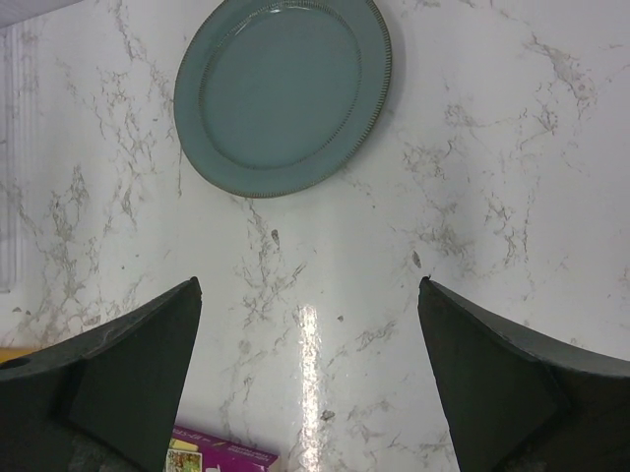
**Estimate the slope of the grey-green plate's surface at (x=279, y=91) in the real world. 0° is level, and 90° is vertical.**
1 degree.

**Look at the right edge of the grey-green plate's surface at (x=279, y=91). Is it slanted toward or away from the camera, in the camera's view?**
Toward the camera.

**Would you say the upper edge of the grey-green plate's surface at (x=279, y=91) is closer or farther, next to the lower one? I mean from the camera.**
Farther.

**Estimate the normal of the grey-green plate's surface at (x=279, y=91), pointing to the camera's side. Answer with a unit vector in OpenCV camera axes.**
(-0.33, -0.12, -0.93)

